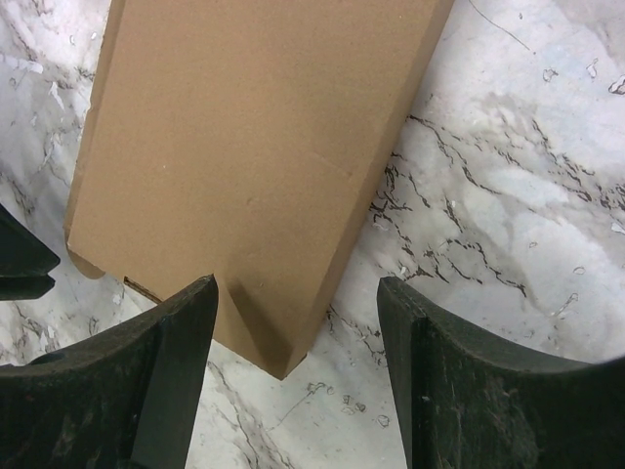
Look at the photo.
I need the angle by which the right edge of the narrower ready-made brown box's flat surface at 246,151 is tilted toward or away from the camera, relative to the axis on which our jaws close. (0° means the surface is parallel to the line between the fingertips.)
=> Toward by 22 degrees
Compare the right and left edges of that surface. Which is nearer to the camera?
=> Right
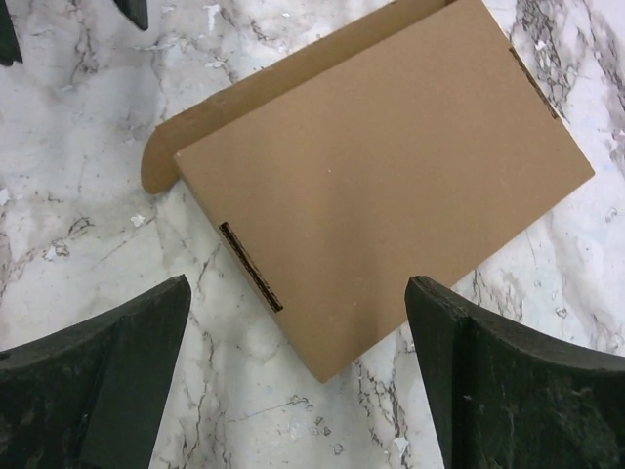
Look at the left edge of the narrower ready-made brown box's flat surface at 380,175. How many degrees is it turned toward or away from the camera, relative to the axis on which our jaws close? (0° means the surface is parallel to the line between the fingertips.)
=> Toward by 9 degrees
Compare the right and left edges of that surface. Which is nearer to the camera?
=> Left
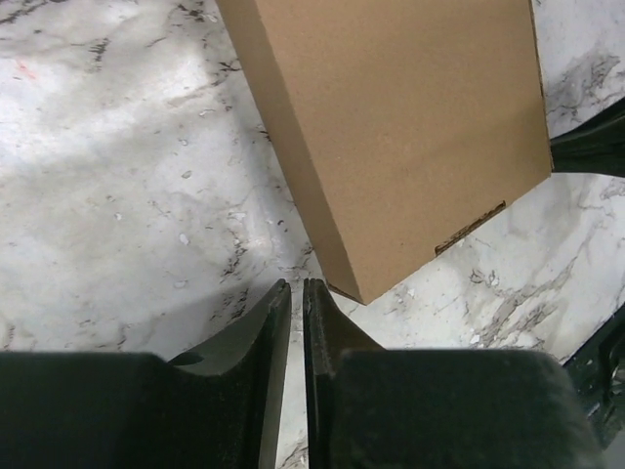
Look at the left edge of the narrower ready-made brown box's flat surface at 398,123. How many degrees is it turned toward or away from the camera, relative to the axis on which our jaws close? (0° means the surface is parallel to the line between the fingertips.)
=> Toward by 28 degrees
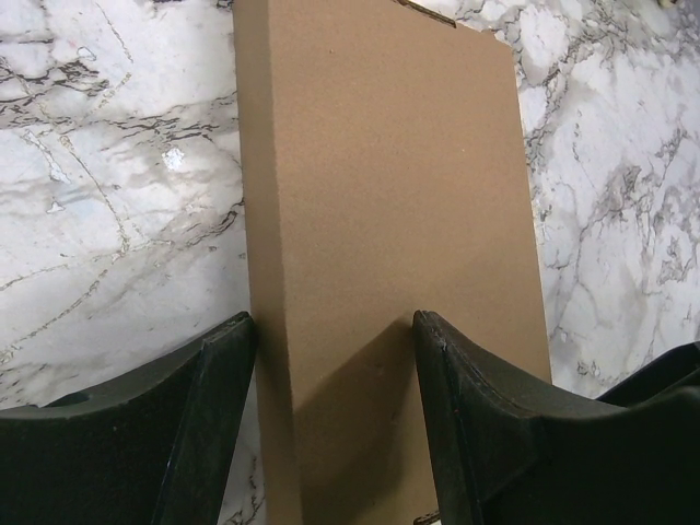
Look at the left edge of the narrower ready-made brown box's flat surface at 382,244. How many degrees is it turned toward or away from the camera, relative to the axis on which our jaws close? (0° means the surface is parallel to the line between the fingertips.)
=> Toward by 33 degrees
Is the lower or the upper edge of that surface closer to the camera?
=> Lower
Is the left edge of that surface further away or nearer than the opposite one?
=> Nearer
